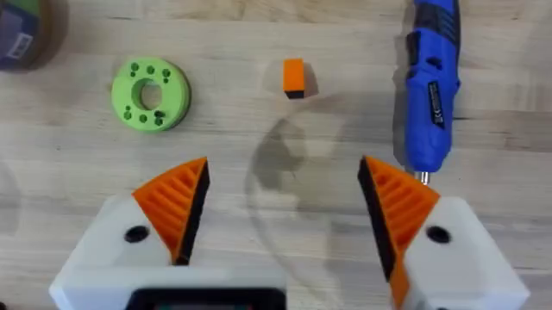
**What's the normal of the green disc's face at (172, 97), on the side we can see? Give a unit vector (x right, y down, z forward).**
x=-0.09, y=0.09, z=-0.99

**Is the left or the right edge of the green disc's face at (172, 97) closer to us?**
The right edge

